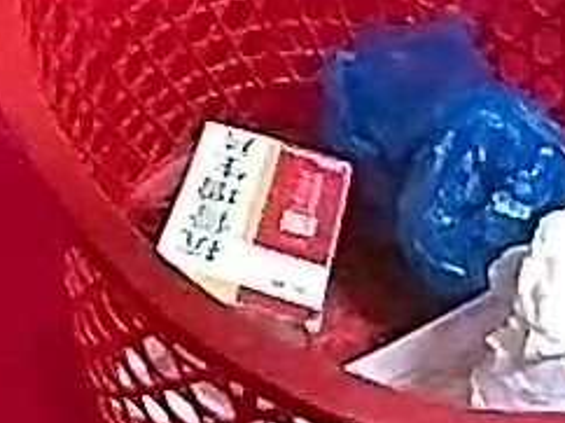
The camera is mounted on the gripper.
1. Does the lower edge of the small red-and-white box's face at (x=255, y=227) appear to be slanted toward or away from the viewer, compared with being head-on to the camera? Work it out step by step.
Normal (right, down, forward): [0.27, -0.79, -0.55]
Result: toward
